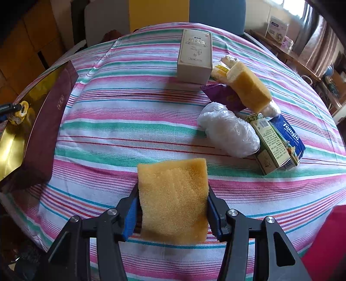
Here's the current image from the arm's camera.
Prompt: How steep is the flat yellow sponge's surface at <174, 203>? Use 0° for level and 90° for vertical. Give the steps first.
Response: Normal (right, down, forward): (-0.03, -0.36, -0.93)
Up: (0.02, -0.51, -0.86)
Result: 10°

